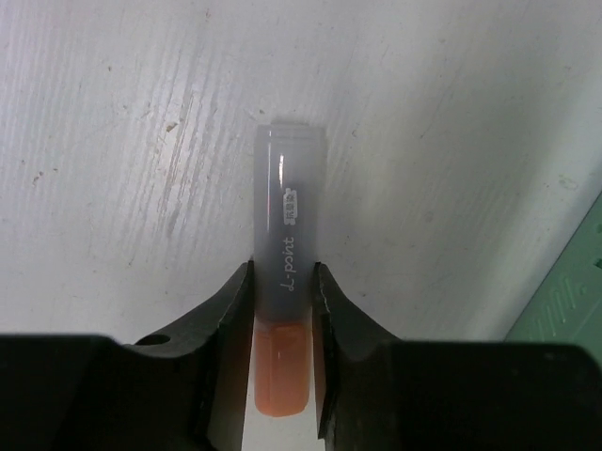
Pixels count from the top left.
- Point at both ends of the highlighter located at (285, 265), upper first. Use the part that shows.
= (287, 124) and (283, 416)
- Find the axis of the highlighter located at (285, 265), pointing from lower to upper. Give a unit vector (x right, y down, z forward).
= (0.02, -0.99, -0.16)
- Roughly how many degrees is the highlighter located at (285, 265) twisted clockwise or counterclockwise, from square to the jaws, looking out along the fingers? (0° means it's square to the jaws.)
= clockwise by 1 degree
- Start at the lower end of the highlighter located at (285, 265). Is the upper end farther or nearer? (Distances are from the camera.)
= nearer
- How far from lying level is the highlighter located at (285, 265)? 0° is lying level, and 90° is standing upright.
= 6 degrees
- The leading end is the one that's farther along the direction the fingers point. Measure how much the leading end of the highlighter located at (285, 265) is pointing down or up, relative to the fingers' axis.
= up by 49 degrees
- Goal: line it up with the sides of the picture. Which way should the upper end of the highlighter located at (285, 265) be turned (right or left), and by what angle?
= turn it left by 1 degree
